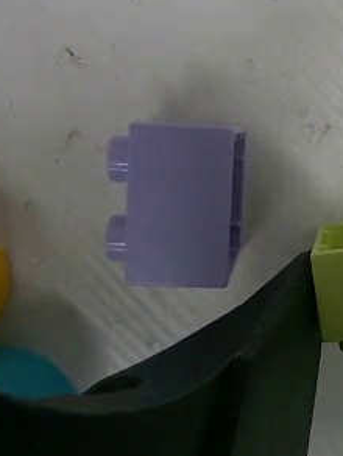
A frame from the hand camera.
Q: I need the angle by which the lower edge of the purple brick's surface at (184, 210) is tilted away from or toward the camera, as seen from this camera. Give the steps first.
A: Normal (right, down, forward): x=-0.20, y=0.15, z=-0.97
Result: away by 7°
